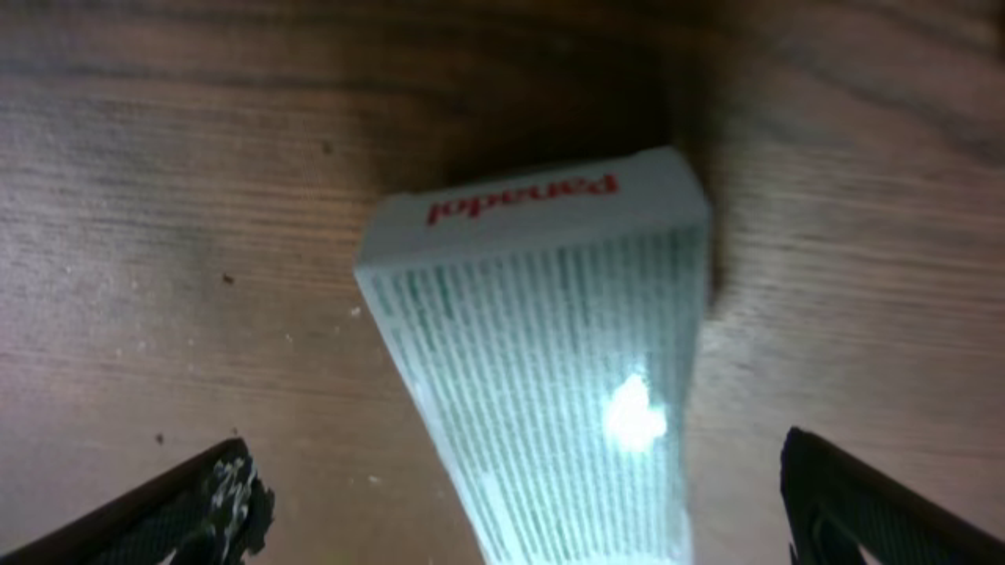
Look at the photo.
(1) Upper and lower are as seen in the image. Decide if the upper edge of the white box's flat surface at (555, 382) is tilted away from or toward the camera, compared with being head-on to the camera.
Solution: toward
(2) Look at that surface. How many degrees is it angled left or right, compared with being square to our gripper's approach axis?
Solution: 1° left
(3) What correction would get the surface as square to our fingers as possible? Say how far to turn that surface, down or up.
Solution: turn it 8° up
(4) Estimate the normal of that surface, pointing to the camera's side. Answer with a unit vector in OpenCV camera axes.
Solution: (-0.02, 0.54, -0.84)
